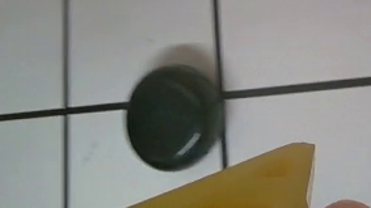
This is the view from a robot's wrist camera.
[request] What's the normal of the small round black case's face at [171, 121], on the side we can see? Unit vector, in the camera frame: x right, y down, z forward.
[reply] x=-0.55, y=0.03, z=-0.84
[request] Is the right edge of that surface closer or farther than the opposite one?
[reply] closer
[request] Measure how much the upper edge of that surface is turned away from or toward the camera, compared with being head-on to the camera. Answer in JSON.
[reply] {"direction": "toward", "degrees": 4}
